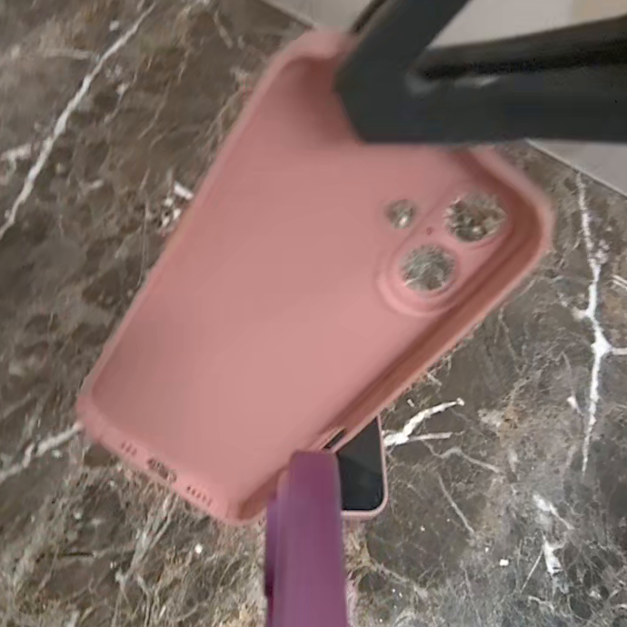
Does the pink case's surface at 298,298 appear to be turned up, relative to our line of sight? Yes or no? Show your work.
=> Normal (right, down, forward): [-0.09, 0.60, -0.79]
Result: no
